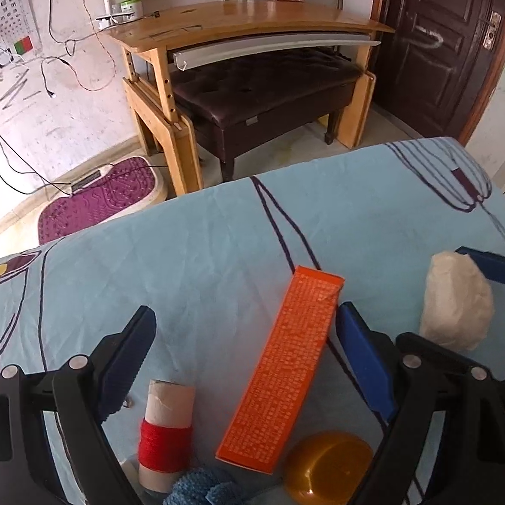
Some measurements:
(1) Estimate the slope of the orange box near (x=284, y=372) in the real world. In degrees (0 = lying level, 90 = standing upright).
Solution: 0 degrees
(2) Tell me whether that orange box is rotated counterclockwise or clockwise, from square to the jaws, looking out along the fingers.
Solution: clockwise
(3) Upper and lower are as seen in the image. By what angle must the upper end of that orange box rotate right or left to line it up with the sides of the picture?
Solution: turn it left by 21 degrees
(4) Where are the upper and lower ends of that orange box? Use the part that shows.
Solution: (x=318, y=270) and (x=241, y=468)
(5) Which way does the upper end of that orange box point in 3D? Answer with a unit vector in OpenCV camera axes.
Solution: [0.36, -0.82, 0.44]
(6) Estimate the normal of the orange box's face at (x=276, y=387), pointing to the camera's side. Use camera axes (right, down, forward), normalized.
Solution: [0.01, -0.48, -0.88]
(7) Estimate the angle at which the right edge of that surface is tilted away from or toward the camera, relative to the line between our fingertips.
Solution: toward the camera by 2 degrees
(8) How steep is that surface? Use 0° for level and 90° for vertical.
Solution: 2 degrees
